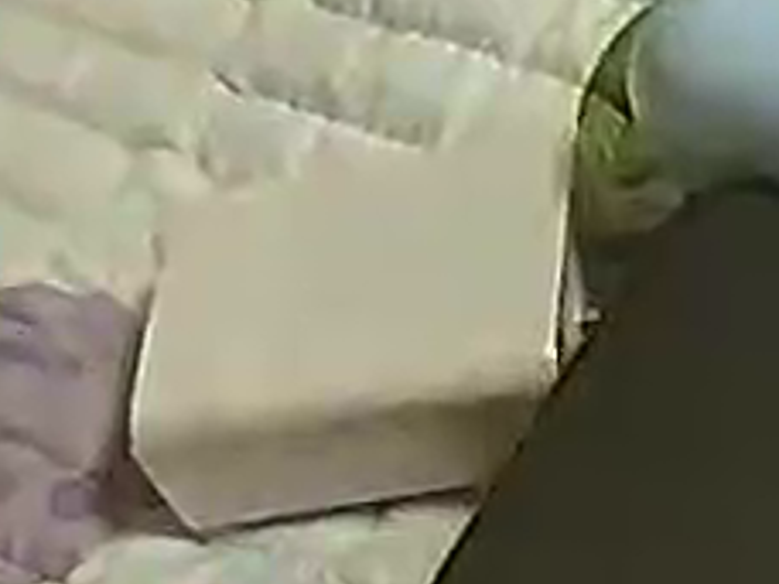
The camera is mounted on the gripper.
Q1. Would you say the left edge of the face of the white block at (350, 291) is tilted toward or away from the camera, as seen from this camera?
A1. away

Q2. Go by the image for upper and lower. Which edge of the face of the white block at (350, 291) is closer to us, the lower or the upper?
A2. lower

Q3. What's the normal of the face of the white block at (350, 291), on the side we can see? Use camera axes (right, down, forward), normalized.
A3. (-0.32, -0.60, -0.74)

